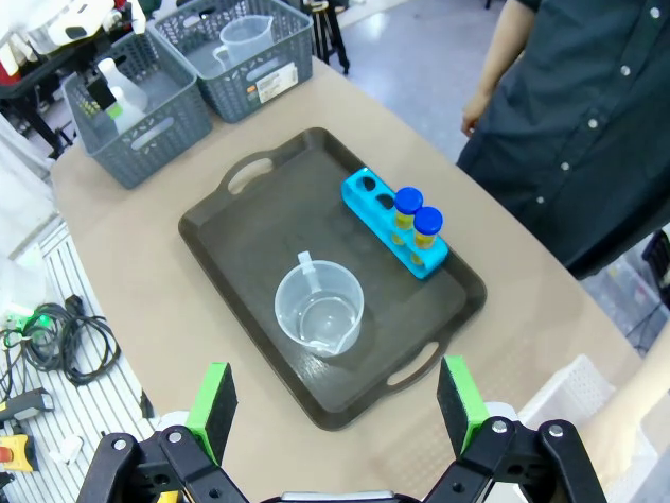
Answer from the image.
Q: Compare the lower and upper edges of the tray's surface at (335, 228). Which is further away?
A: The upper edge.
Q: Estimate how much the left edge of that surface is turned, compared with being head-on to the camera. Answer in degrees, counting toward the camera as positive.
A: -4
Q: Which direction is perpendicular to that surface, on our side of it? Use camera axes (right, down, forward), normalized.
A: (-0.07, -0.40, -0.91)
